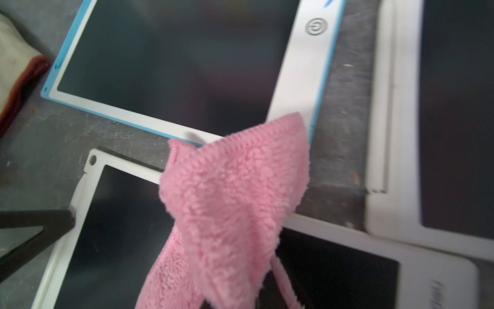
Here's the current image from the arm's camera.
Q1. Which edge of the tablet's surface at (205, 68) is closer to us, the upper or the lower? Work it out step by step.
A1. Normal (right, down, forward): (-0.26, -0.19, -0.95)
Result: The lower edge.

